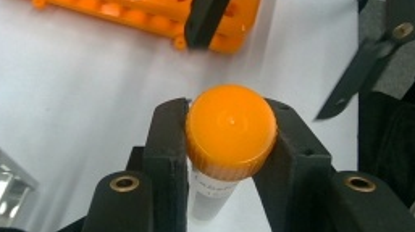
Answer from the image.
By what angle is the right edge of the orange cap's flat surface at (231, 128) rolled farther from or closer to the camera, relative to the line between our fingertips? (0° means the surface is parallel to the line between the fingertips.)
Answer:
Closer by 3°.
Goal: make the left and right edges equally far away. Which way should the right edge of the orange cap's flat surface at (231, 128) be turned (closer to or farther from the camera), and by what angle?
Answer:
Turn it closer to the camera by 4°.
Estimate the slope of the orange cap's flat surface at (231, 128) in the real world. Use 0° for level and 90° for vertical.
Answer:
8°.
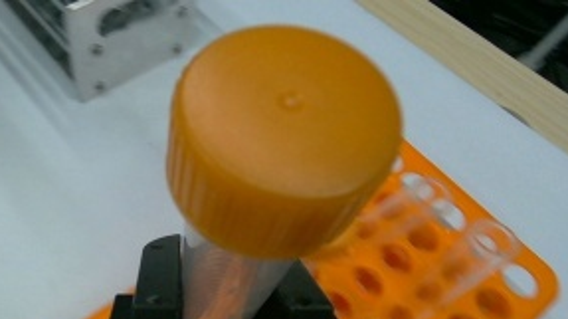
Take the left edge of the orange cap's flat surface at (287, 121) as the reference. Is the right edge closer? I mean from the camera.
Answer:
No.
